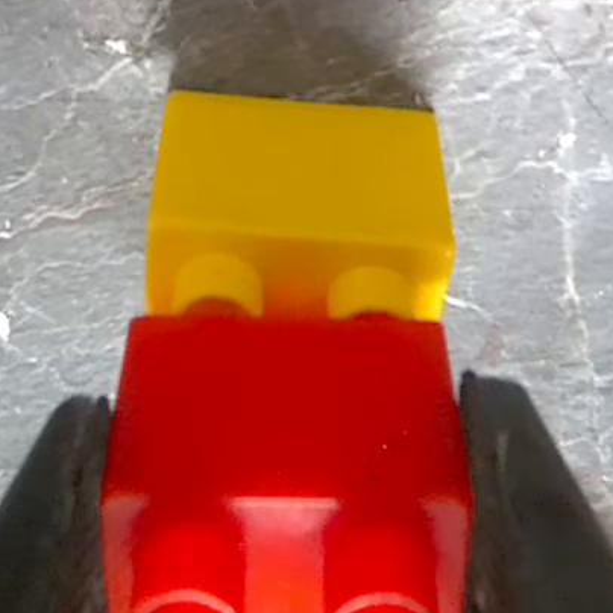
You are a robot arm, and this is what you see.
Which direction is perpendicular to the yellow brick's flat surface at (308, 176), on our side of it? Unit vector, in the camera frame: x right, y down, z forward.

(0.08, -0.58, -0.81)

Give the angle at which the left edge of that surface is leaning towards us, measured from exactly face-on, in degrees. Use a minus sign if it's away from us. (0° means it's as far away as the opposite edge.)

6

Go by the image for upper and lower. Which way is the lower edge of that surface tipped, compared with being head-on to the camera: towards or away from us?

Towards us.

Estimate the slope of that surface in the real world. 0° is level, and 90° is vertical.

87 degrees.

